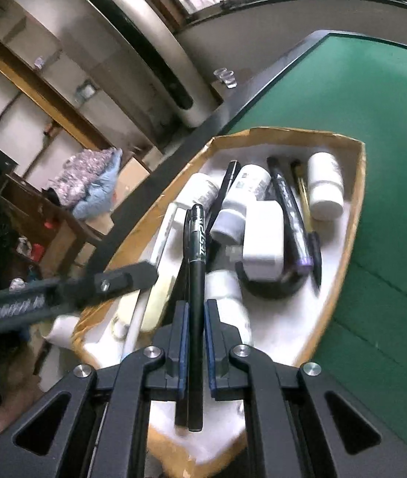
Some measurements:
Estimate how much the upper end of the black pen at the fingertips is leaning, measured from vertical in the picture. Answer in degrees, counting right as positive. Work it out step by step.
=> Ends: upper 197,203; lower 194,431
Result: 1
